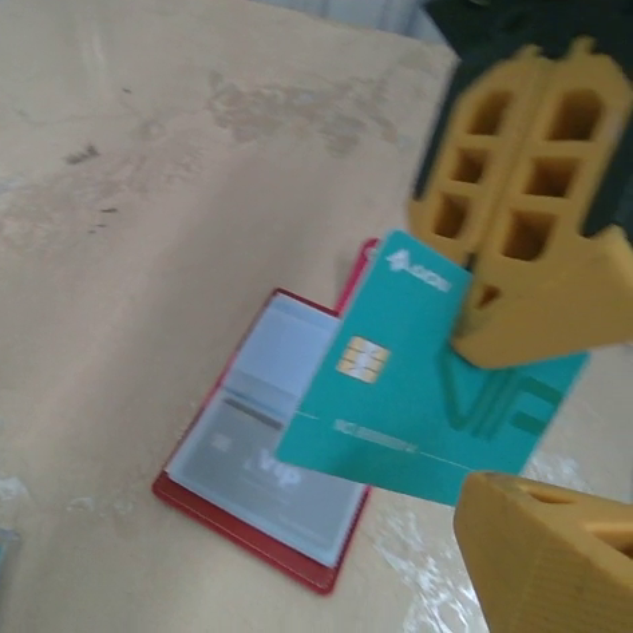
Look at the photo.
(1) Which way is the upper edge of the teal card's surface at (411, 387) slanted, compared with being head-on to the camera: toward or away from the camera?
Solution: Toward
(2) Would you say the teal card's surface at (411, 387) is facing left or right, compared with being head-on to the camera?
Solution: Right
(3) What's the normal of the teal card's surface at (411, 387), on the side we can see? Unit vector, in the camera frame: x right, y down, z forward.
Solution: (0.52, 0.31, -0.80)
